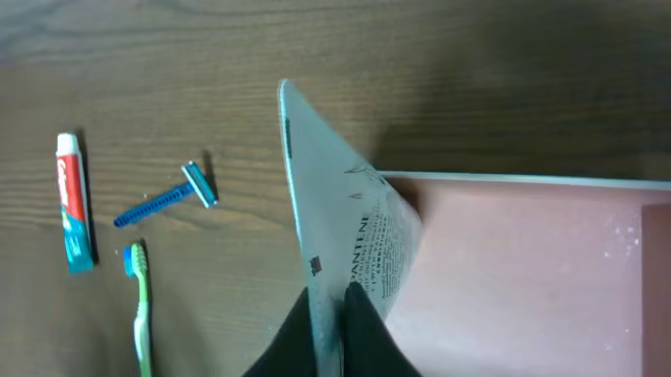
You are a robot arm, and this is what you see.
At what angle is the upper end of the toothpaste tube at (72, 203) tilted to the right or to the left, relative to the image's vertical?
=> Left by 6 deg
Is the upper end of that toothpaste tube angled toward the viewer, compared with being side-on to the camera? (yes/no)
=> No
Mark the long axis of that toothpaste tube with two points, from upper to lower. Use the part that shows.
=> (65, 133) and (79, 272)
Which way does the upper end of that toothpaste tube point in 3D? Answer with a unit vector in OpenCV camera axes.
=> (-0.19, -0.98, 0.11)
